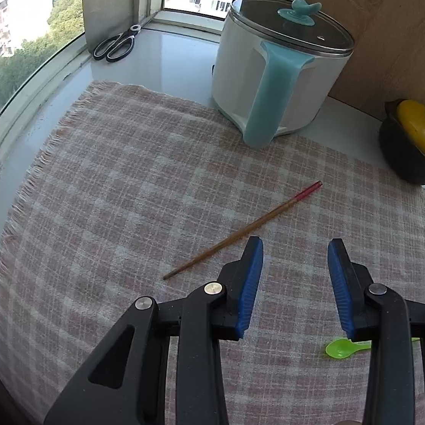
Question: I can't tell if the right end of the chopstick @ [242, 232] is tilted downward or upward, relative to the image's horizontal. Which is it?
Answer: Up.

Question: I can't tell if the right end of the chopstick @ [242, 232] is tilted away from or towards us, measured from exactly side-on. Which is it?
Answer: Away.

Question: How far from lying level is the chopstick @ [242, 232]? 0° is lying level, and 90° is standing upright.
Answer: 1 degree.

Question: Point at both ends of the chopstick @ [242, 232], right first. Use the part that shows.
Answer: [322, 183] and [163, 279]

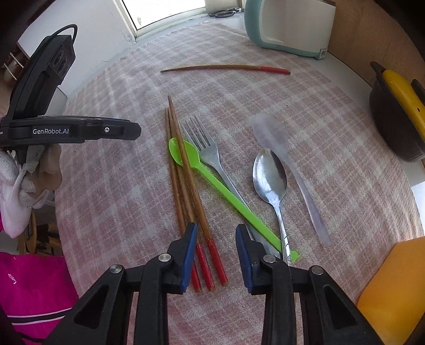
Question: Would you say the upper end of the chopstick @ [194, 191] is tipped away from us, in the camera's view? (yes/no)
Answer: Yes.

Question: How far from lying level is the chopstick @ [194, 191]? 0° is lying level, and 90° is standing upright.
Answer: 1 degree.

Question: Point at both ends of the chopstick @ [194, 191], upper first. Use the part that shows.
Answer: [168, 95] and [225, 286]

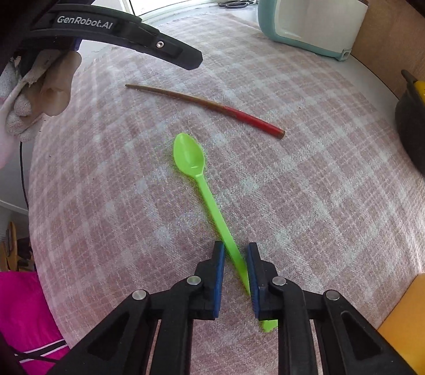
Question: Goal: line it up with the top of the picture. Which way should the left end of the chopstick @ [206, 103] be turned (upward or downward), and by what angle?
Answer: Turn it down by 18 degrees.

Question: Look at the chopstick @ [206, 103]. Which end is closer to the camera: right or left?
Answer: Right.

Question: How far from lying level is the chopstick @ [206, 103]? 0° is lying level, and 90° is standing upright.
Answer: 1 degree.

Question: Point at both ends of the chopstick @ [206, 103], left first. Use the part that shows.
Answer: [125, 84] and [284, 134]

